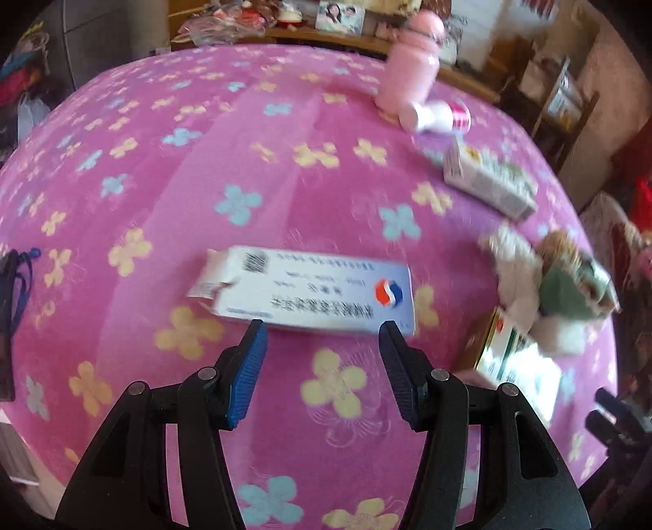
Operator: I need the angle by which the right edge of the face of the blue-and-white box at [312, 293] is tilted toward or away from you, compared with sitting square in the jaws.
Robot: away by 7°
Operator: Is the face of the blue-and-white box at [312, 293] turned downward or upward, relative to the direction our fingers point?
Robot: up
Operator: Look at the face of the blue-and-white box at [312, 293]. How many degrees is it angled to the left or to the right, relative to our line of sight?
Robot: right by 7°
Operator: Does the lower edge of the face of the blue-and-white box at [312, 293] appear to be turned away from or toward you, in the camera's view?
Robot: toward
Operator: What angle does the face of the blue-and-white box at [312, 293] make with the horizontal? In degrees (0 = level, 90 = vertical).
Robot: 1°
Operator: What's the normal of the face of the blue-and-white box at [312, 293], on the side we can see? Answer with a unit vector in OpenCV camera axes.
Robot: x=0.15, y=-0.49, z=-0.86
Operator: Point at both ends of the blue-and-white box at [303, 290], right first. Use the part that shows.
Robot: [417, 298] and [190, 278]
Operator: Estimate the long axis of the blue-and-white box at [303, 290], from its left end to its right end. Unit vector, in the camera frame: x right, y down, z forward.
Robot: x=0.99, y=0.09, z=0.11
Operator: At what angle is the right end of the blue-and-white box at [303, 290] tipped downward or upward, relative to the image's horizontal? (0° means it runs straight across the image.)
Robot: down by 5°
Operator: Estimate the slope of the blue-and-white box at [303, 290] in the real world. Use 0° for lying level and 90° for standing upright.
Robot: 0°
